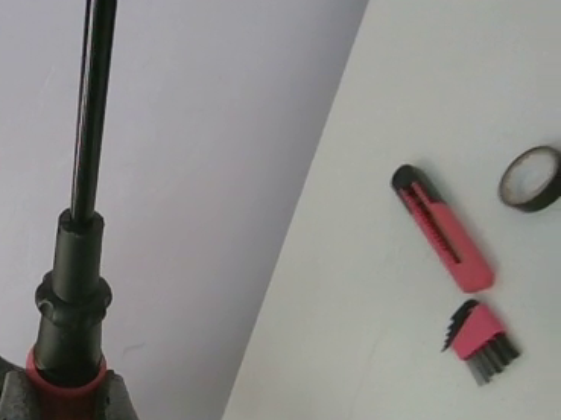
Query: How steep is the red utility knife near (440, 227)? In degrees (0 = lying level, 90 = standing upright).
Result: 4°
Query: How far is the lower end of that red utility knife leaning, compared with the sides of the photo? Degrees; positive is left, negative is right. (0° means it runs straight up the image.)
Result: -34
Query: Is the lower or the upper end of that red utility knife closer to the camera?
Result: The lower end
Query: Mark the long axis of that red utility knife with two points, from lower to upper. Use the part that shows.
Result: (483, 289) and (399, 167)
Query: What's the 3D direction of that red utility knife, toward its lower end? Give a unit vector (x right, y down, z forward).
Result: [0.22, 0.57, -0.79]
